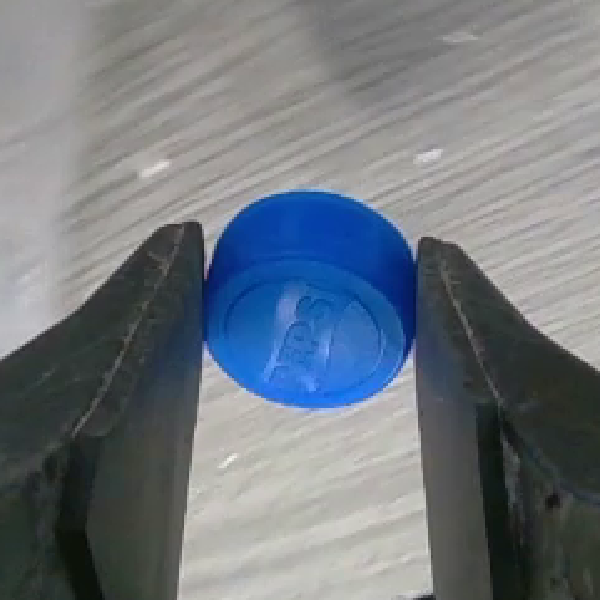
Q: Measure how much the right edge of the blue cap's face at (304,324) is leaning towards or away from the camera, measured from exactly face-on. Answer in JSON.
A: {"direction": "towards", "degrees": 5}
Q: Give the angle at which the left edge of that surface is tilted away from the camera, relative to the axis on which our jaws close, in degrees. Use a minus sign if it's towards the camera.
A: 3
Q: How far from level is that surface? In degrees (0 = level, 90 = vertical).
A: 9 degrees
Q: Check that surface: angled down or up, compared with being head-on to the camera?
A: down
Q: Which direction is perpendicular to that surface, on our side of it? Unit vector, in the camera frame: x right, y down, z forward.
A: [-0.08, 0.55, -0.83]
